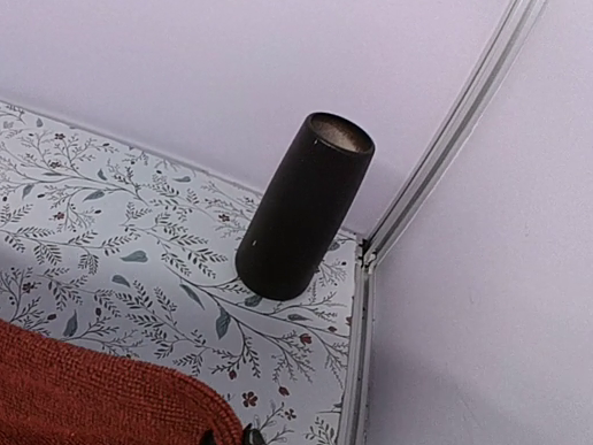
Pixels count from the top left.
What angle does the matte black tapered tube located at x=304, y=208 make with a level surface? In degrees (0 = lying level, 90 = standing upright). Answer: 86°
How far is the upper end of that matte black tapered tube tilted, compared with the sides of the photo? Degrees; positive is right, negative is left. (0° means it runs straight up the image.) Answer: 26
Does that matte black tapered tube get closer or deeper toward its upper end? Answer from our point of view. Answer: Closer
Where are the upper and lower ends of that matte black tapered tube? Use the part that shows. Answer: x=345, y=119 and x=261, y=296
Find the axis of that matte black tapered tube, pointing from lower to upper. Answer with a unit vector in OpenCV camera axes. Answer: [0.36, -0.74, -0.57]
